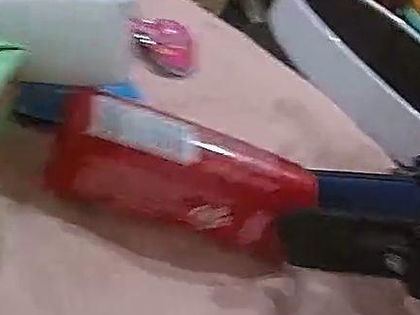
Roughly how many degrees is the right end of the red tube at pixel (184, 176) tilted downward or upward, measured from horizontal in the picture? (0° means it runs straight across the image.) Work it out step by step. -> Ends: right (313, 216); left (52, 140)
Result: Down by 16°
